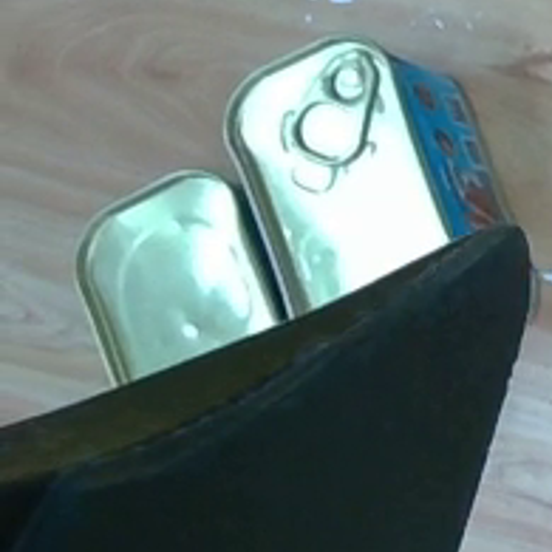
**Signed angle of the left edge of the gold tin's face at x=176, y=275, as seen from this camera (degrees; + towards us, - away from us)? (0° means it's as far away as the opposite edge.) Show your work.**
Normal (right, down, forward): x=-0.58, y=0.04, z=-0.81
Result: -39

